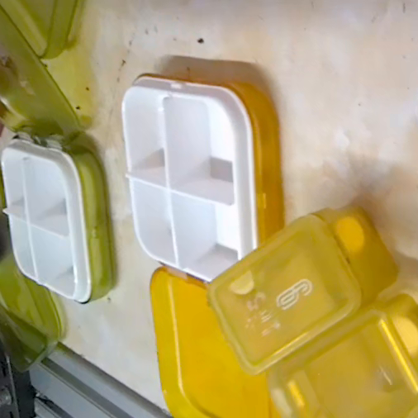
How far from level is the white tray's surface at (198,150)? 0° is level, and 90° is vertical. 2 degrees
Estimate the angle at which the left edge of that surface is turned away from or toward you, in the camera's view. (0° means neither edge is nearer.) away by 56 degrees
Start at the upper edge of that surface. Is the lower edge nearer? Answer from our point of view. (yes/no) no
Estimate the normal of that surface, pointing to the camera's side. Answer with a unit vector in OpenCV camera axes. [-0.81, 0.22, -0.54]
